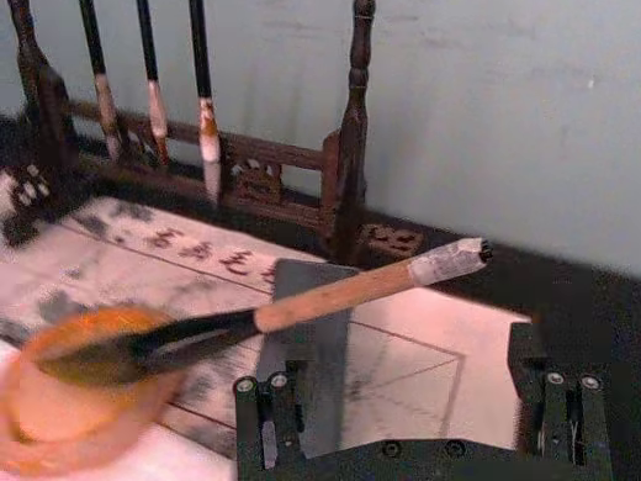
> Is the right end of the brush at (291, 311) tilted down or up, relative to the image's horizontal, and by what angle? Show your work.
Ends: right (490, 248); left (40, 388)
Result: 17° up
